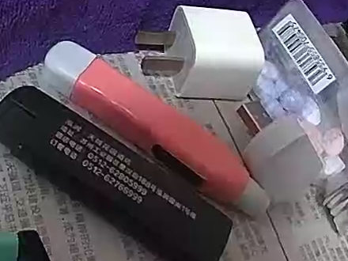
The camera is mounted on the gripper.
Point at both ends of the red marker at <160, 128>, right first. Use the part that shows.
<267, 209> and <48, 52>
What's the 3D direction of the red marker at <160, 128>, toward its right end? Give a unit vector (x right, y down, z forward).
x=0.82, y=0.56, z=0.06
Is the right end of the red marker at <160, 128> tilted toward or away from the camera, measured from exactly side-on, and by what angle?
away by 2 degrees
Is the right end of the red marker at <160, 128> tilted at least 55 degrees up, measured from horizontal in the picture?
no
